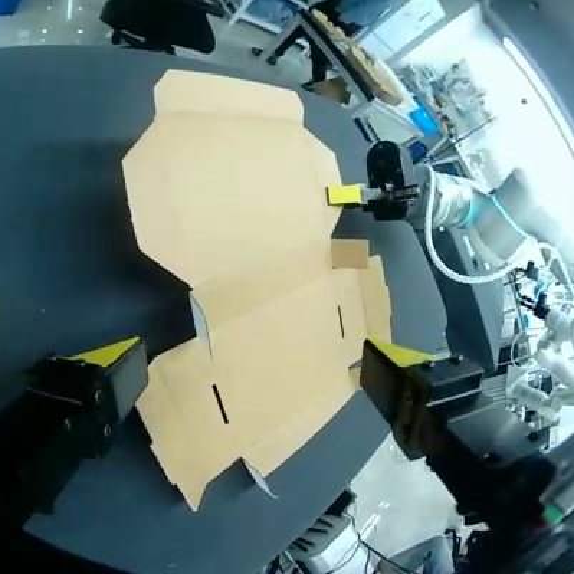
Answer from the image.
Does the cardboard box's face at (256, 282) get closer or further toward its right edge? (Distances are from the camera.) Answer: further
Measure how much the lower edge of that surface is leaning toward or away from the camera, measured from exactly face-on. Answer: 2° away
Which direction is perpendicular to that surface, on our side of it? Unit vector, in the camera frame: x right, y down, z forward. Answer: [0.73, 0.03, -0.68]
